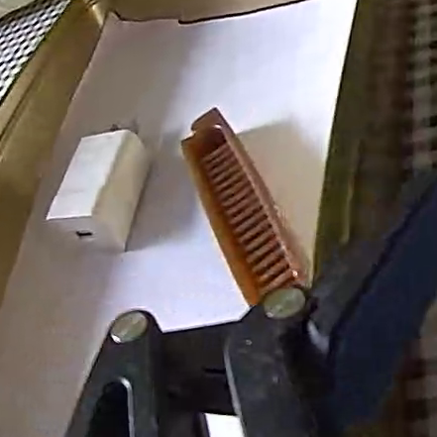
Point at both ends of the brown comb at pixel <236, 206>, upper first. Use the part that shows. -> <198, 114> and <280, 295>
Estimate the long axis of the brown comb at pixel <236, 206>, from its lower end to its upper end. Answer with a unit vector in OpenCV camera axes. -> (-0.24, -0.60, 0.76)
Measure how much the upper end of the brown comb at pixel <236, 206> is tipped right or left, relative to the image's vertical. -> 24° left
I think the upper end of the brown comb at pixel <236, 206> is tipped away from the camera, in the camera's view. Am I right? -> Yes
